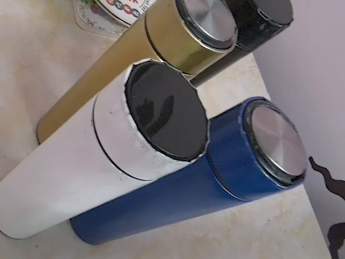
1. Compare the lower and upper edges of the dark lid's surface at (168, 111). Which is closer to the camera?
The lower edge
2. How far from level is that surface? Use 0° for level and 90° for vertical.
1 deg
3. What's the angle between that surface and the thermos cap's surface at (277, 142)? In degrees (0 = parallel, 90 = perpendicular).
3 deg
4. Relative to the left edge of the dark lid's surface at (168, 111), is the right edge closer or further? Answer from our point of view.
Further
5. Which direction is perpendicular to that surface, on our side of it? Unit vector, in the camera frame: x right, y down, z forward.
x=0.68, y=-0.40, z=-0.61
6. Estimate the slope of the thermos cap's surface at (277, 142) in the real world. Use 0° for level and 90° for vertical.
3 deg
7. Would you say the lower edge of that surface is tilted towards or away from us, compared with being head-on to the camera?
Towards
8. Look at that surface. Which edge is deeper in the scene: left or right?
The right edge
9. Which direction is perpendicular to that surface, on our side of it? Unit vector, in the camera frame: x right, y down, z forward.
x=0.67, y=-0.44, z=-0.60
